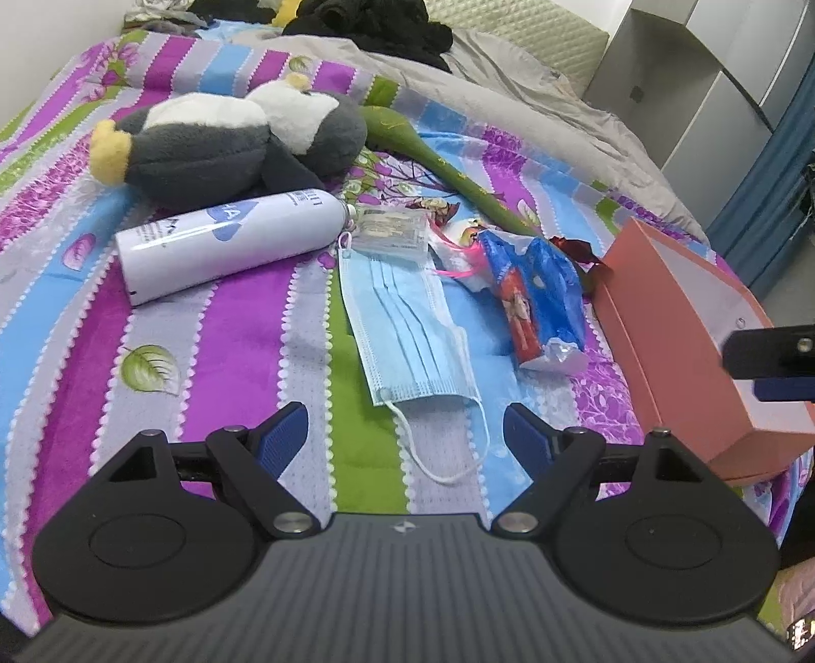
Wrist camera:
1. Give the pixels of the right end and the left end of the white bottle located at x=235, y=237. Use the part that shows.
x=352, y=209 and x=122, y=273
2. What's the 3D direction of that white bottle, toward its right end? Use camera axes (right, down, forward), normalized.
x=0.68, y=-0.36, z=0.64
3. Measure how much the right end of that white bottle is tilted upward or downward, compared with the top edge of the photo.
Upward by 16 degrees
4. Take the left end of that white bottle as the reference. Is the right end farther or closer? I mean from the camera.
Farther
